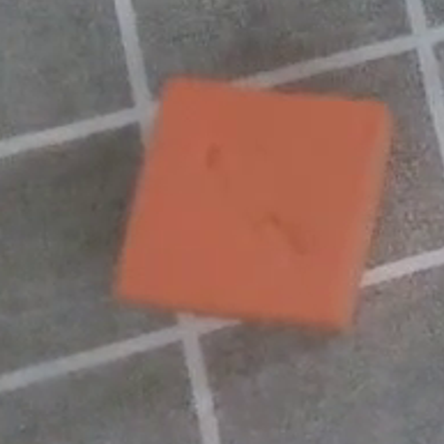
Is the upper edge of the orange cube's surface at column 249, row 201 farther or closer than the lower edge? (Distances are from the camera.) farther
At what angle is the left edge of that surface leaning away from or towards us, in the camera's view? away by 2 deg
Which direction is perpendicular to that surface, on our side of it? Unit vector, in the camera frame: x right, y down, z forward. x=-0.05, y=-0.16, z=-0.99
